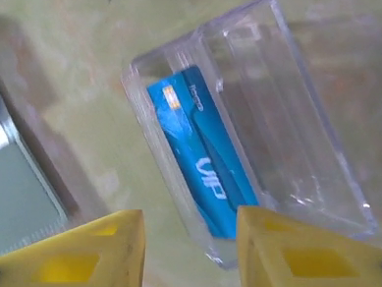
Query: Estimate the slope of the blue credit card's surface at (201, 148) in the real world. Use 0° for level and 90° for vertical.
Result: 41 degrees
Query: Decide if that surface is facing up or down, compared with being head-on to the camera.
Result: down
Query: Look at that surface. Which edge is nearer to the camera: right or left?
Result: the right edge
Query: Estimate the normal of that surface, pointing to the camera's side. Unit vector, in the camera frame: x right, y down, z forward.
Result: [-0.65, 0.40, -0.64]
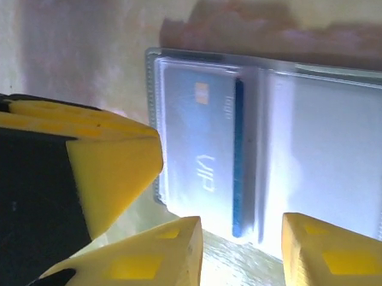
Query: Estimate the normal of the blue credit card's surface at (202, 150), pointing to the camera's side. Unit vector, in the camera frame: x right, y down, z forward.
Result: [-0.70, 0.29, -0.65]
